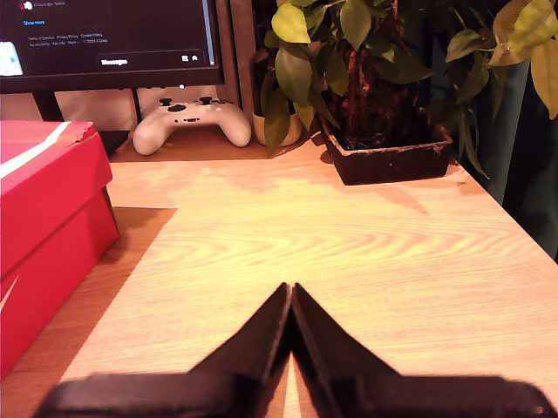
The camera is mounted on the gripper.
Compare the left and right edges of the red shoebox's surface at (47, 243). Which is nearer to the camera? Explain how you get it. Normal (right, down, forward): (0.98, 0.14, -0.11)
Result: The left edge.
